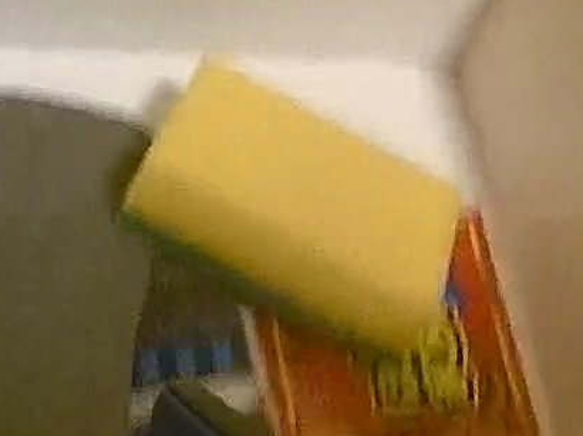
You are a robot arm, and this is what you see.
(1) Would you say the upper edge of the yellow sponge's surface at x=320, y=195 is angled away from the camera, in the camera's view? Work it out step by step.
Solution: Normal (right, down, forward): [0.40, -0.58, -0.70]
Result: yes
